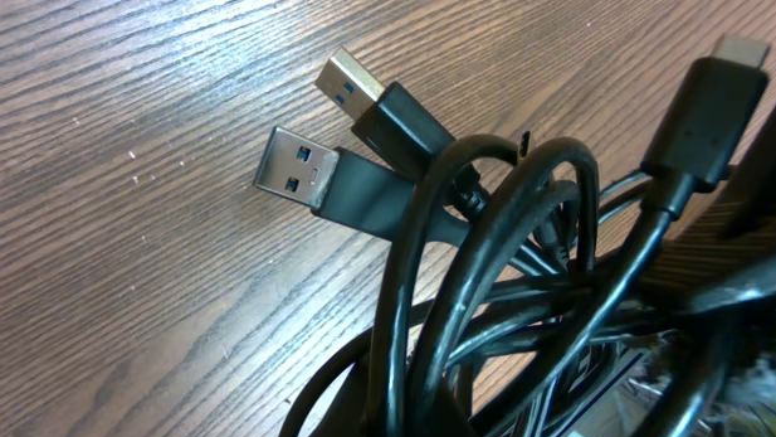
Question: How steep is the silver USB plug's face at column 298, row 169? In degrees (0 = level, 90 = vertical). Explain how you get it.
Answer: Normal (right, down, forward): [0.25, 0.16, -0.96]
Up: [0.41, 0.20, -0.89]
Result: 10°

